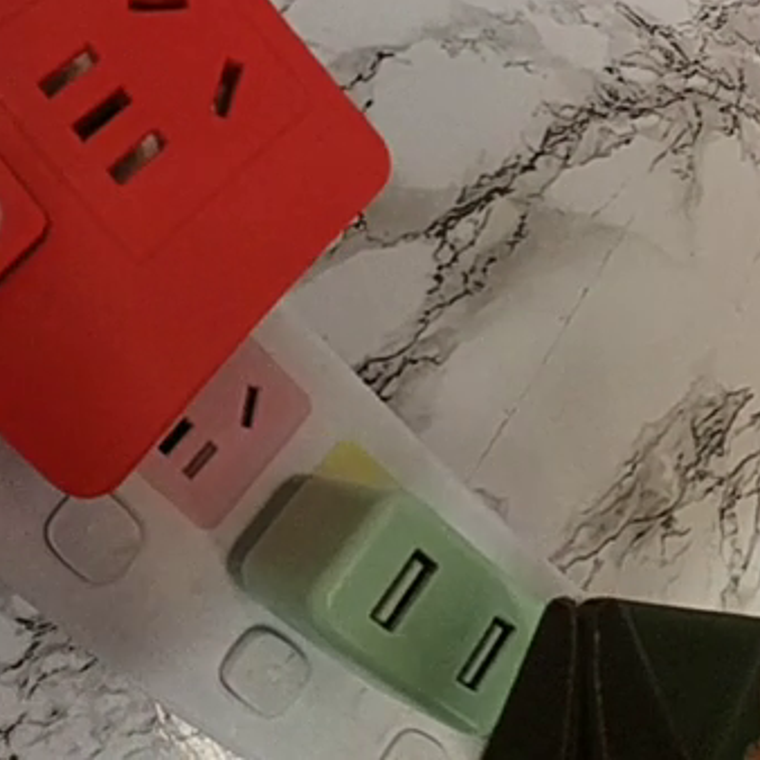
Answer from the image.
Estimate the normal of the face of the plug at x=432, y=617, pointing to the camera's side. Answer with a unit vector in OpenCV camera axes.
(0.43, -0.06, -0.90)
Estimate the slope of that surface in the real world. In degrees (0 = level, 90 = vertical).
2 degrees
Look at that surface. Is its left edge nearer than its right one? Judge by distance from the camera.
Yes
